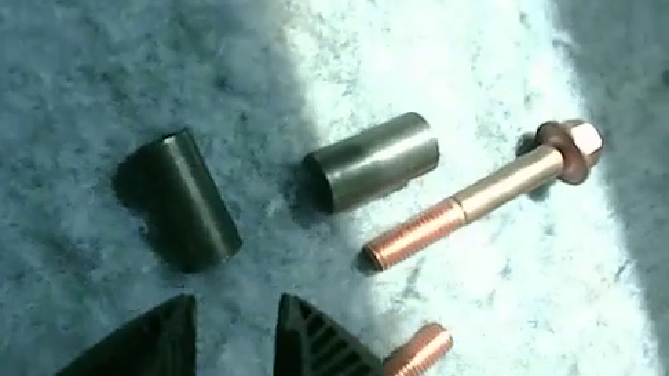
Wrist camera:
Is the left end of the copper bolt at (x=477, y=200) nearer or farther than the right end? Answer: nearer
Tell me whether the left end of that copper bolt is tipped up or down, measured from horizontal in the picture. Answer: down
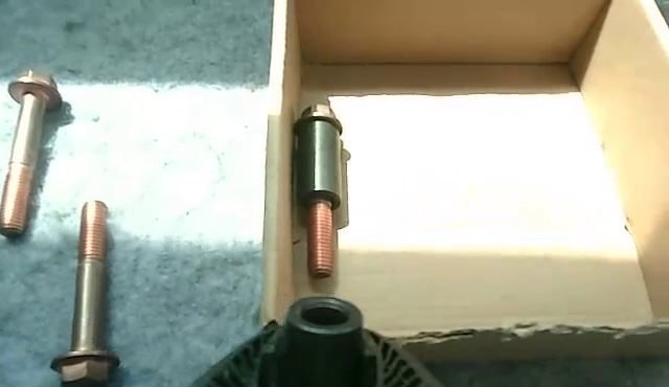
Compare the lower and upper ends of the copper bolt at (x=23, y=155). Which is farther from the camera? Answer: the upper end
